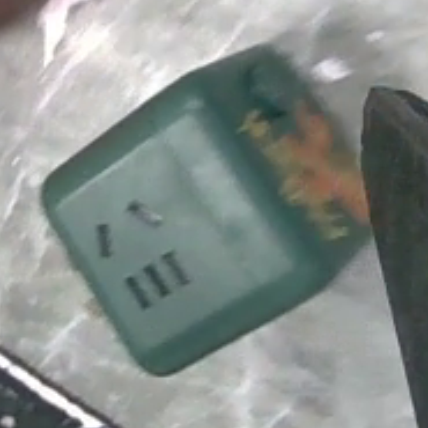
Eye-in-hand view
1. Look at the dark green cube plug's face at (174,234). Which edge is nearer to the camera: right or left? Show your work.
Normal (right, down, forward): x=-0.37, y=0.29, z=-0.88
Result: the right edge
